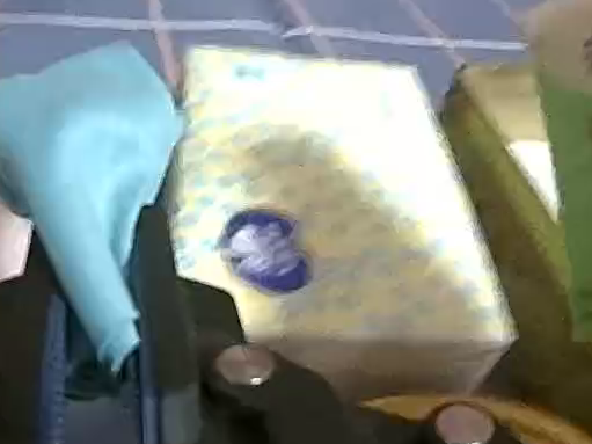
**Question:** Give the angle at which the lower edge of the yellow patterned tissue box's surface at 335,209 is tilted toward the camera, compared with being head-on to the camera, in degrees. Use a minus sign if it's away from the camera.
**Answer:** 47

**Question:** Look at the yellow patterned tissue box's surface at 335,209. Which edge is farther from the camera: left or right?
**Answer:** Right.

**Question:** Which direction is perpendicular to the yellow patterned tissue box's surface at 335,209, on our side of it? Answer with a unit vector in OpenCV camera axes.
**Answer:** (0.23, -0.69, -0.69)

